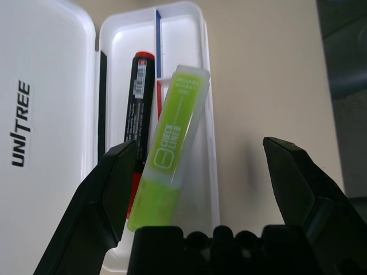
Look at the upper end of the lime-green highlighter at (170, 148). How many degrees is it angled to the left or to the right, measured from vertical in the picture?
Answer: 16 deg right
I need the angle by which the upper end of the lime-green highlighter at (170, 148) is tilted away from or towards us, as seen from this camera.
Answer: 1 deg away
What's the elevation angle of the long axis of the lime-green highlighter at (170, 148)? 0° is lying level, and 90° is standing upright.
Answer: 2 deg
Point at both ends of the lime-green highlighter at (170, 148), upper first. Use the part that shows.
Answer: (194, 66) and (145, 234)
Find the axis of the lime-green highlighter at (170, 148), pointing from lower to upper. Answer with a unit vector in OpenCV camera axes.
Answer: (0.27, -0.96, 0.08)
